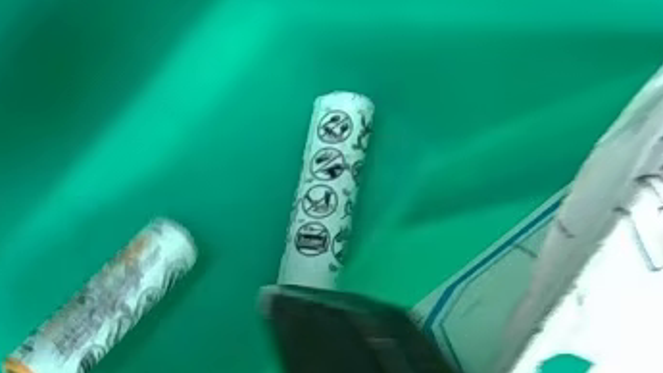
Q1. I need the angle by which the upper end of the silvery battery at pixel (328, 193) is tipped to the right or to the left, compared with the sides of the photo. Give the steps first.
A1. Ends: upper (348, 93); lower (309, 288)
Result: 12° right.

